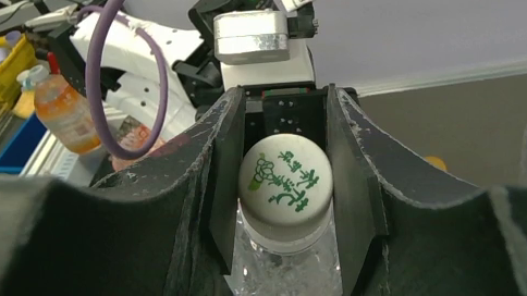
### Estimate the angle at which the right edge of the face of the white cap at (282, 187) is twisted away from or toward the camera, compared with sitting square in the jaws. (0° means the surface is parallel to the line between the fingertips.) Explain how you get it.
Normal (right, down, forward): [-0.13, -0.30, -0.94]
Line between the fingertips: [1.00, 0.01, -0.07]
Result: toward by 4°

